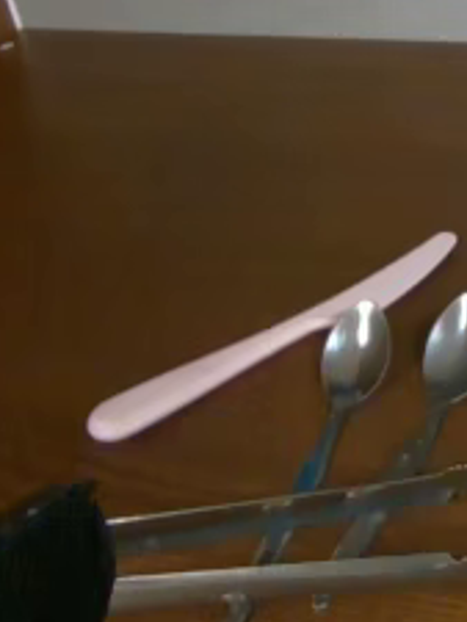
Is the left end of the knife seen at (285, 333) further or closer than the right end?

Closer

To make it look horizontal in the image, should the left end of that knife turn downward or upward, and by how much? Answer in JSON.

{"turn": "up", "degrees": 26}

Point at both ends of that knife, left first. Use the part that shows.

(89, 431) and (460, 247)

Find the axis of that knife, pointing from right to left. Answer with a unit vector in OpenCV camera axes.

x=-0.88, y=0.42, z=-0.21

